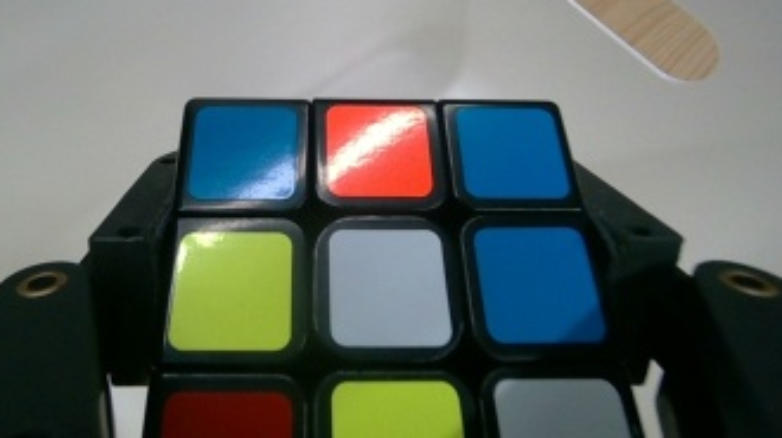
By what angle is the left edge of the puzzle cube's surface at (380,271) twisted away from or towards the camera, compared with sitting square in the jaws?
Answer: 0 degrees.
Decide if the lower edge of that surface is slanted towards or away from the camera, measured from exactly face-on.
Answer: Towards.
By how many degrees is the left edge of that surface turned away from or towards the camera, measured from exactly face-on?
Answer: 8 degrees towards.
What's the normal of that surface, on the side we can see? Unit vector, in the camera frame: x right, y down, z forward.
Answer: (0.14, -0.36, -0.92)
